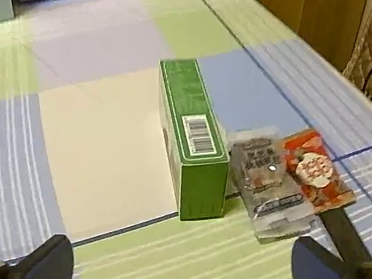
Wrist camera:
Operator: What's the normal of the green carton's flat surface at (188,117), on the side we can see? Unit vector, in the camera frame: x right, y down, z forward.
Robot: x=0.05, y=-0.72, z=-0.69
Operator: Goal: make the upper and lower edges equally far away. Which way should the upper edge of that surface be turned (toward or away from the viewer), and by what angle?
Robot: Turn it 49 deg toward the viewer.
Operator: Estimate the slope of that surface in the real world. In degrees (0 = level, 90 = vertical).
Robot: 0 deg.
